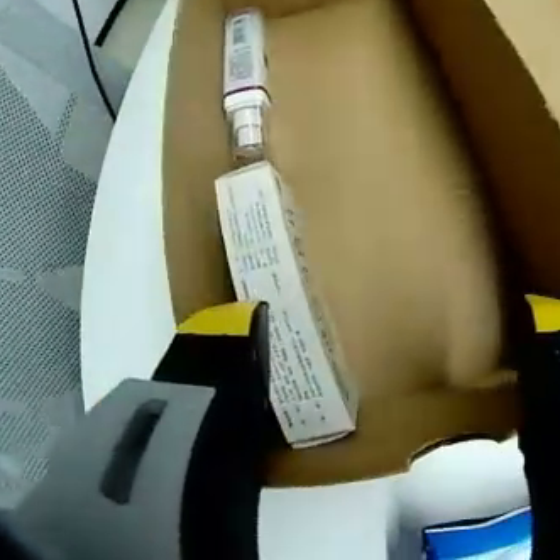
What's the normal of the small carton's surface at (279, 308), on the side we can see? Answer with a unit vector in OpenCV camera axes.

(-0.16, -0.12, -0.98)

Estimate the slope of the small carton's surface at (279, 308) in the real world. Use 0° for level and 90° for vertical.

8 degrees

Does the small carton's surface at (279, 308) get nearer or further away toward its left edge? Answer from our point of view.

Further away

